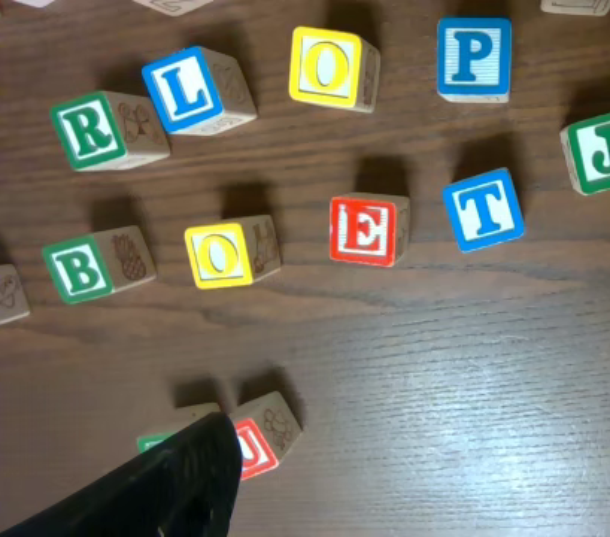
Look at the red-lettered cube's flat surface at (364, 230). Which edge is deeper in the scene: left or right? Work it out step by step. Normal (right, down, forward): [-0.39, 0.23, -0.89]
Result: The left edge
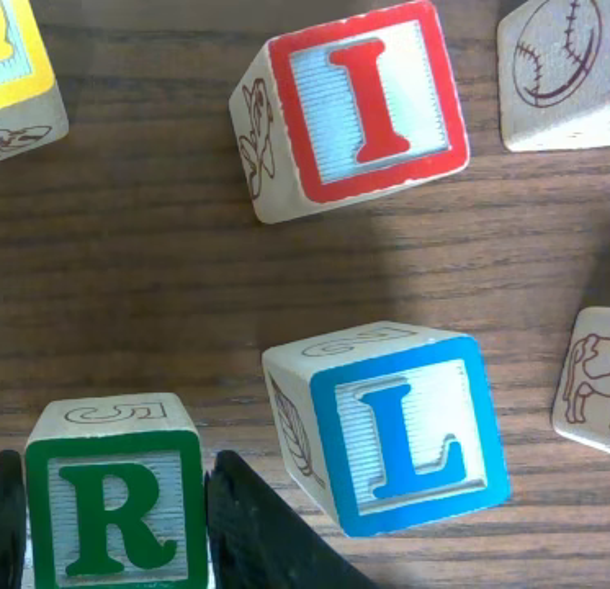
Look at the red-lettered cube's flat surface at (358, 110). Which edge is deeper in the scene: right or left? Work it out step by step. Normal (right, down, forward): [0.34, 0.03, -0.94]
Result: The right edge
